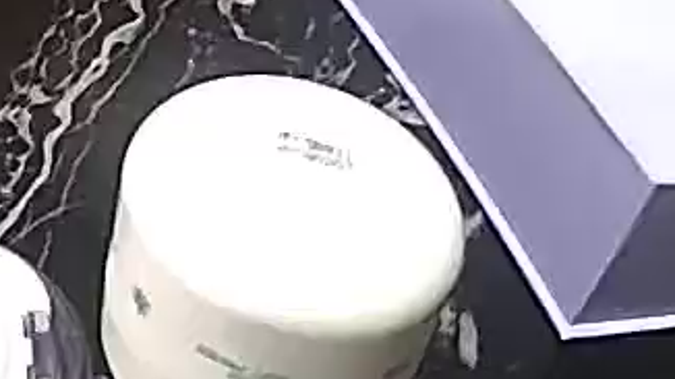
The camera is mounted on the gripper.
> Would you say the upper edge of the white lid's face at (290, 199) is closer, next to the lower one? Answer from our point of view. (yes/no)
No.
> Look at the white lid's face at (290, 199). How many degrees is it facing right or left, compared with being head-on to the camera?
Right by 15 degrees.
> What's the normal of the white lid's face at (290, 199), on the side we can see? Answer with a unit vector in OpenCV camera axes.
x=0.23, y=-0.64, z=-0.73
